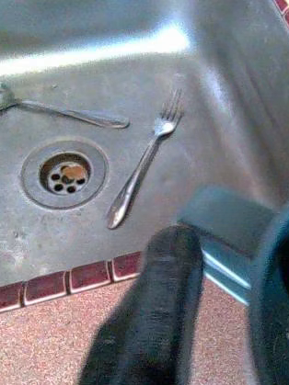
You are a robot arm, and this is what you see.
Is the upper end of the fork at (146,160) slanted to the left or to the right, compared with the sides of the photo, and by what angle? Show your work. Ends: upper (183,91); lower (109,228)
Result: Right by 28 degrees.
